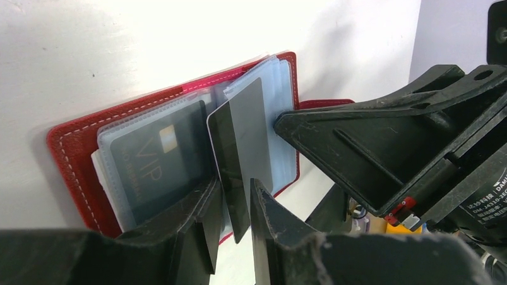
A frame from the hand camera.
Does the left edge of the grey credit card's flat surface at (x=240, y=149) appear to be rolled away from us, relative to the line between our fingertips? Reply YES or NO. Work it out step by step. Normal (right, down, forward): x=0.85, y=0.13, z=-0.51
Line between the fingertips: x=1.00, y=0.00, z=0.02
Result: NO
